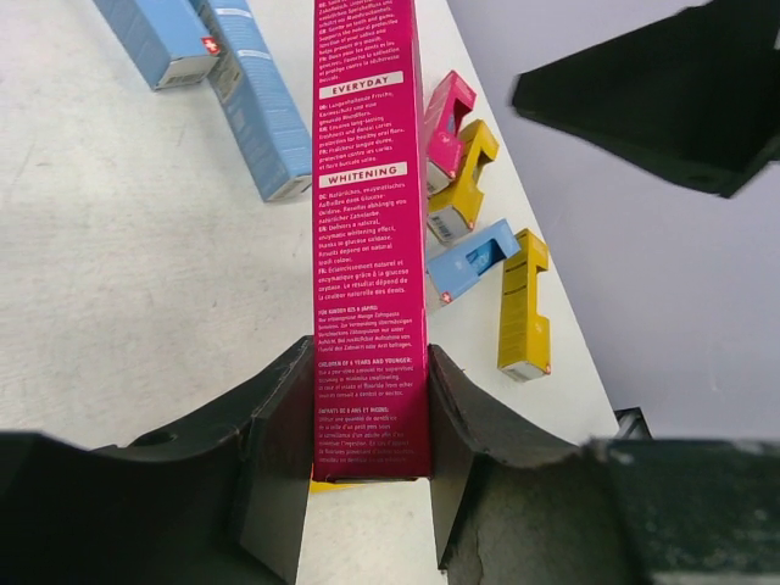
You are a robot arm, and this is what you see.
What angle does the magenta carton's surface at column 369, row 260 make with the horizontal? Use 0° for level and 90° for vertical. 56 degrees
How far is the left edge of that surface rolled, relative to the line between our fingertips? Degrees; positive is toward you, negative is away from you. -12
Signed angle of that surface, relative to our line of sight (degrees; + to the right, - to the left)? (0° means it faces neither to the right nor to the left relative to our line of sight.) -15
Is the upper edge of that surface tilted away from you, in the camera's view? yep
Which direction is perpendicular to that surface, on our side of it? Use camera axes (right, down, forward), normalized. (-0.21, -0.22, -0.95)
